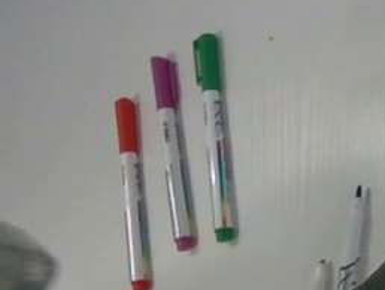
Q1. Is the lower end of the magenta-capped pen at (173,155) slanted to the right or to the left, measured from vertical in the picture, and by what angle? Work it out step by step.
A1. Ends: lower (185,250); upper (162,57)
Result: 7° right

